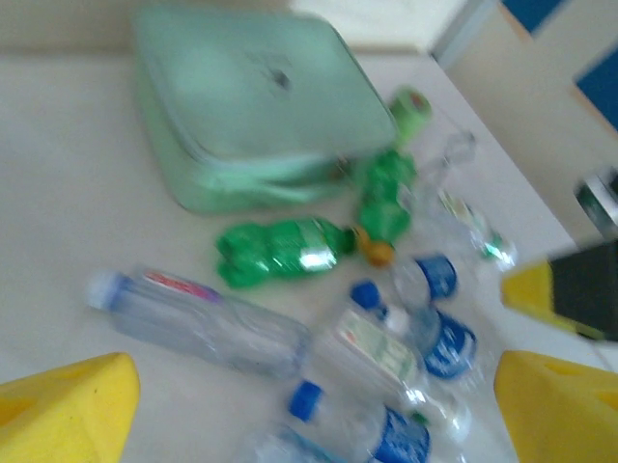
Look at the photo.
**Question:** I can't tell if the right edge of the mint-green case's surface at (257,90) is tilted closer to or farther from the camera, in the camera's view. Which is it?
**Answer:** farther

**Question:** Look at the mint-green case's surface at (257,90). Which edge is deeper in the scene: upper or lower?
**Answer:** upper

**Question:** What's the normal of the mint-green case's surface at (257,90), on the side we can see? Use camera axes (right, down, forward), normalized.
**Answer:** [0.38, -0.46, -0.80]

